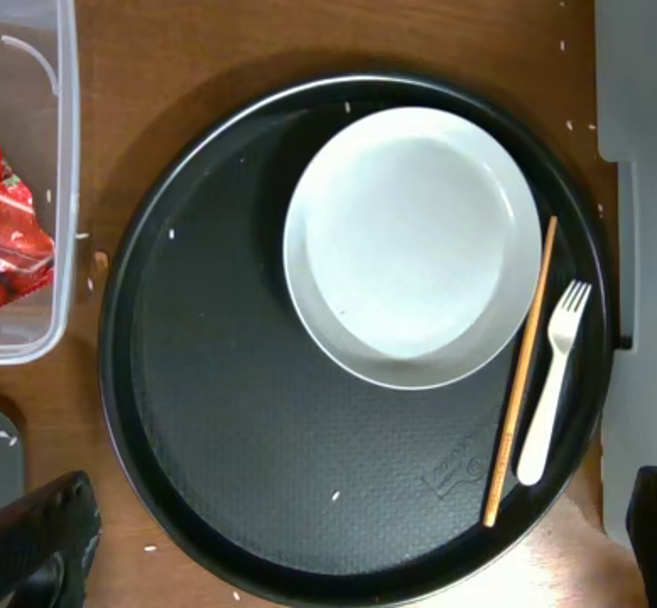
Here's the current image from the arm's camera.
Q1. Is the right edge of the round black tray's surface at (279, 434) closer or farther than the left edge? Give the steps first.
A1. Normal (right, down, forward): x=0.24, y=0.08, z=-0.97
Result: farther

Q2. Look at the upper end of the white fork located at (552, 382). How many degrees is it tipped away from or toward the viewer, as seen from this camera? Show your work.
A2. Ends: upper (577, 280); lower (527, 486)
Axis, lower to upper (right, down, forward): x=0.23, y=-0.97, z=-0.01
Result: toward by 3 degrees

